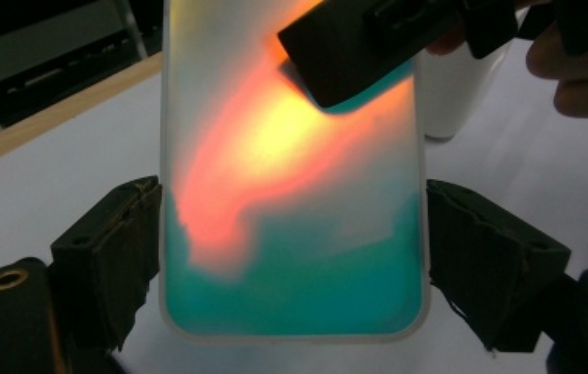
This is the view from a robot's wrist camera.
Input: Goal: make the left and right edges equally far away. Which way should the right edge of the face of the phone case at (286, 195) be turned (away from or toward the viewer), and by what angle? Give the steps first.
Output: Normal (right, down, forward): [0.04, -0.10, -0.99]
Result: Turn it 1 deg toward the viewer
